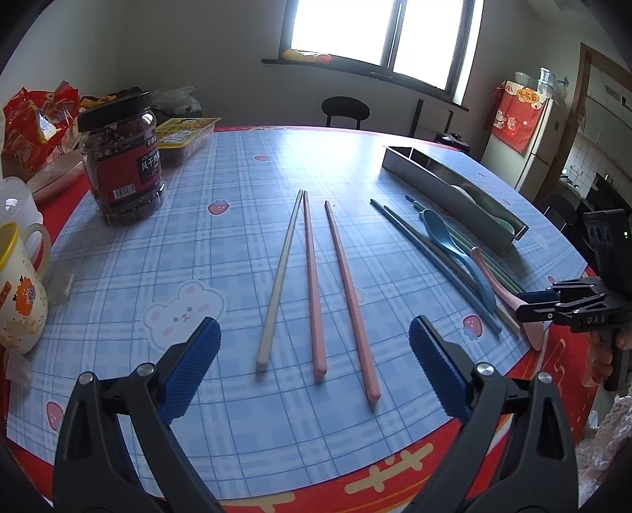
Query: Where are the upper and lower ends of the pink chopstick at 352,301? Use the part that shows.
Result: 326,200 and 375,402
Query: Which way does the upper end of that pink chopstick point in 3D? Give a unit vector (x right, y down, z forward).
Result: (-0.11, -0.69, 0.72)
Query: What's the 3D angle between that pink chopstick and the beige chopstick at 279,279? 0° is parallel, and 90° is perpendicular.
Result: 10 deg.
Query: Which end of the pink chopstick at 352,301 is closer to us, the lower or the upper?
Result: Lower.
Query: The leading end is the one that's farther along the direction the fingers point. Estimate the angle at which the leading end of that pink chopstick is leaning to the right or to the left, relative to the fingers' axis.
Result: 6 deg left.
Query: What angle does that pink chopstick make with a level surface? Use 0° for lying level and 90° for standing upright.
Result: 1 deg.
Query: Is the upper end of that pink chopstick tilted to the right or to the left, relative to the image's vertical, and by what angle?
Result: 14 deg left.
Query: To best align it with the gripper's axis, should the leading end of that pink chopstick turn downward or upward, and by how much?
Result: Turn it 28 deg down.
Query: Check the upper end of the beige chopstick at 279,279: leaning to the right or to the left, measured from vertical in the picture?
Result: Right.
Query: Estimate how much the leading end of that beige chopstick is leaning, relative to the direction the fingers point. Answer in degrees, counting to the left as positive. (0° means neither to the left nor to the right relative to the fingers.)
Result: -4
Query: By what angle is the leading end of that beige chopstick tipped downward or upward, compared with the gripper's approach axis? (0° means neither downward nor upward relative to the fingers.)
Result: 26 deg up.
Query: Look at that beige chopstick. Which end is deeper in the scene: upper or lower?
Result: Upper.
